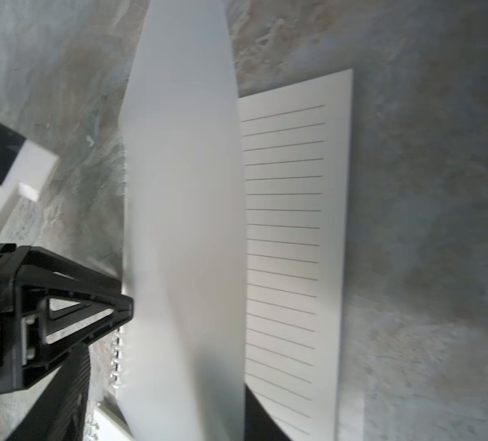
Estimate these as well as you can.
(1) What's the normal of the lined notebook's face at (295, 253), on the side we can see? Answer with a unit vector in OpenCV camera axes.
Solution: x=-0.24, y=-0.01, z=-0.97
